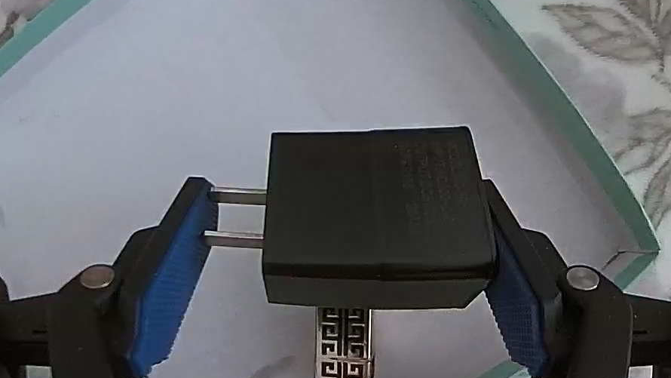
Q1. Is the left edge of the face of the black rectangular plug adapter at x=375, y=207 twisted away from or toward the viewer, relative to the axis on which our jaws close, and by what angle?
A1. away from the viewer by 2 deg

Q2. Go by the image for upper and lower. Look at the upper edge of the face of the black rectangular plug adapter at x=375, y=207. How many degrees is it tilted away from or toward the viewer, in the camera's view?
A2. away from the viewer by 28 deg

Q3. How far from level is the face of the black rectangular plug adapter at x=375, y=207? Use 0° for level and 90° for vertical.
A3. 27 deg

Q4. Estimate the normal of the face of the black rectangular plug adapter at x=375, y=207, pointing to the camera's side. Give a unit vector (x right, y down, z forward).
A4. x=-0.02, y=-0.51, z=-0.86

